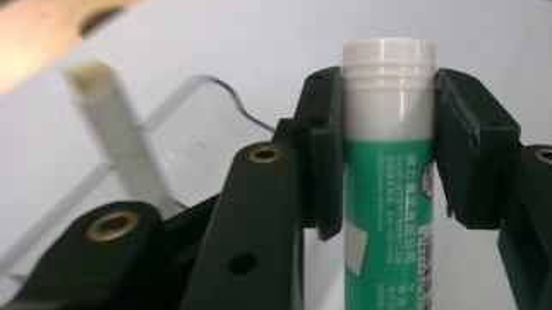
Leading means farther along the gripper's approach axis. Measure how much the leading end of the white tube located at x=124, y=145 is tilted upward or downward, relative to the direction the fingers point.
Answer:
downward by 75°
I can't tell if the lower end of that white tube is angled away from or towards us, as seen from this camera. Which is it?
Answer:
away from us
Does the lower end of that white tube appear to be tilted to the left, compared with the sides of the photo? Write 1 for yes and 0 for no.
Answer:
0
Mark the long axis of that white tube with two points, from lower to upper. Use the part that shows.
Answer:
x=166, y=218 and x=79, y=65
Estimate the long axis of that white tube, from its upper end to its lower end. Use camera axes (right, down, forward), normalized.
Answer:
x=0.25, y=0.81, z=0.53
